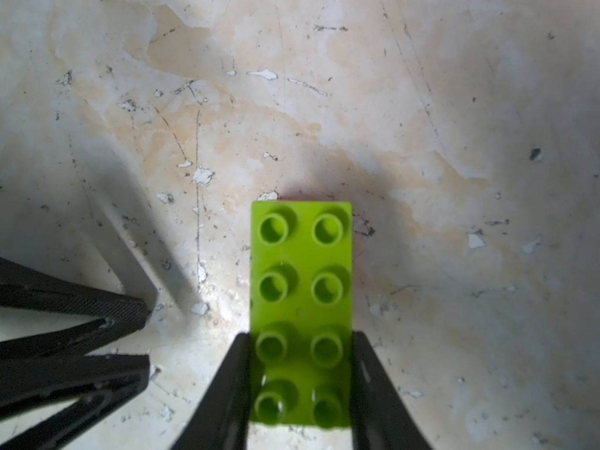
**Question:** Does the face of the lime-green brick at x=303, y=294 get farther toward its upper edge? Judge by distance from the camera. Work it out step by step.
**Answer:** Normal (right, down, forward): [-0.02, 0.10, -0.99]
Result: No

